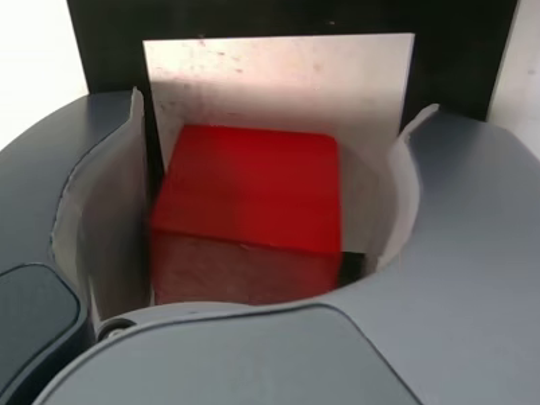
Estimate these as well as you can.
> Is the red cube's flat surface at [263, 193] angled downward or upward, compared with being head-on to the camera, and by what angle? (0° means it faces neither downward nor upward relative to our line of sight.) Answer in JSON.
{"direction": "up", "degrees": 45}
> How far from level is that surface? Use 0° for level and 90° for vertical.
87°.
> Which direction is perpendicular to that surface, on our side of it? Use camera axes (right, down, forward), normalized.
x=0.08, y=-0.69, z=-0.72
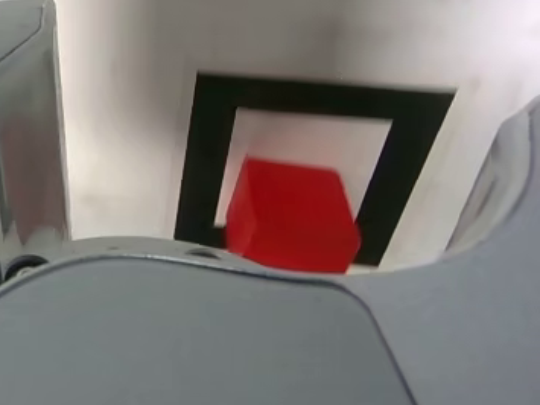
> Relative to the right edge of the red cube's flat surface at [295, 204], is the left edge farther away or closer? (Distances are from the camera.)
Closer.
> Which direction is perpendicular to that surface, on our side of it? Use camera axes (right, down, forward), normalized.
x=0.26, y=-0.69, z=-0.67
